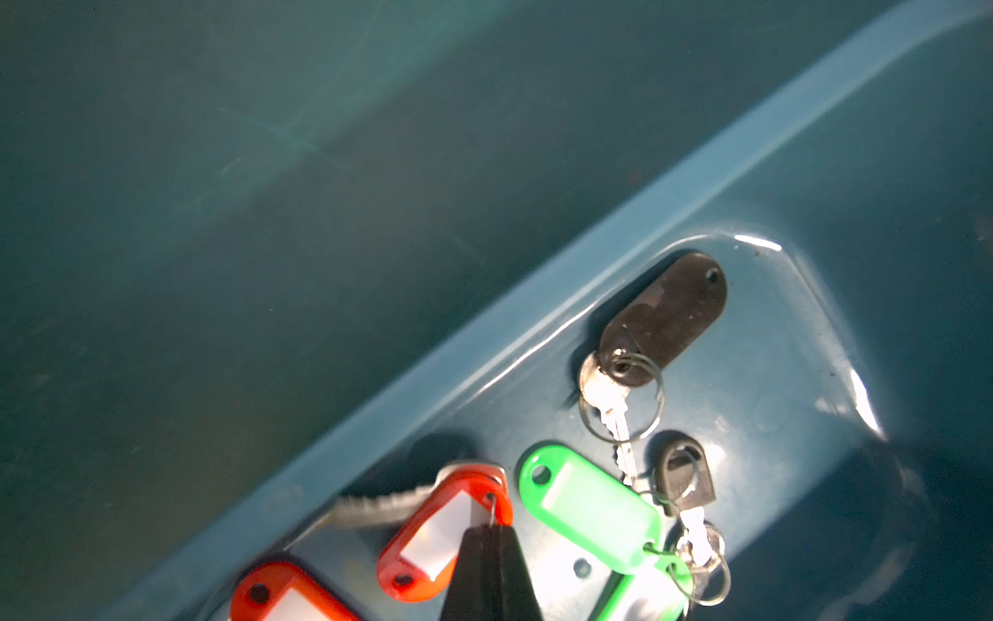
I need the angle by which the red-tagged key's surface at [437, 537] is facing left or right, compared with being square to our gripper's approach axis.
0°.
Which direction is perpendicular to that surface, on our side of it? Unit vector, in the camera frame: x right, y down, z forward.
(0.02, 0.00, -1.00)
